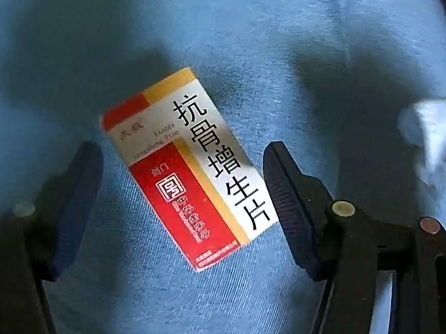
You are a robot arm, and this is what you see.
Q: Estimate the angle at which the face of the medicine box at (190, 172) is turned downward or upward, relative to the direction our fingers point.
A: Up by 32°
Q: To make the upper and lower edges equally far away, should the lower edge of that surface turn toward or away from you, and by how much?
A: Turn it toward me by 2°
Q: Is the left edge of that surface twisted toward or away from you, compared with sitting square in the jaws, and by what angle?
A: Toward by 3°
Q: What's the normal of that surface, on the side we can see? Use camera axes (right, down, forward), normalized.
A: (0.19, 0.02, -0.98)
